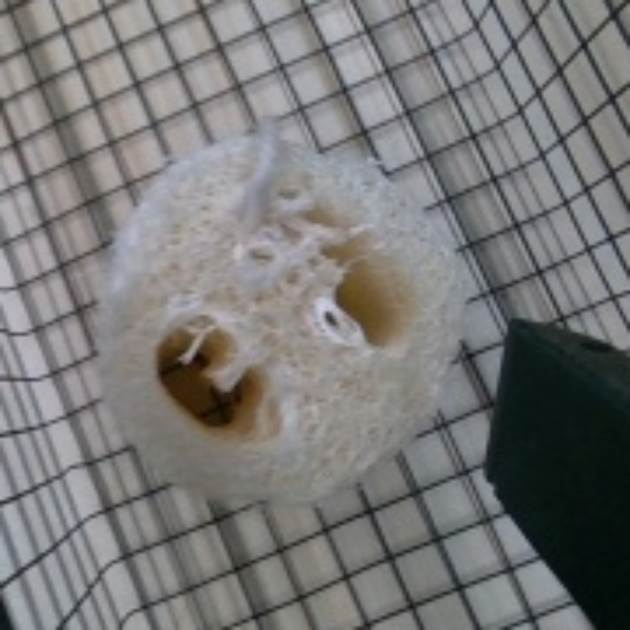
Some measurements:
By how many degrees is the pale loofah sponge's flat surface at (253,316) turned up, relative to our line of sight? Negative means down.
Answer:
-9
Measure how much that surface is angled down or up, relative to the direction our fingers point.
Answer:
10 deg up
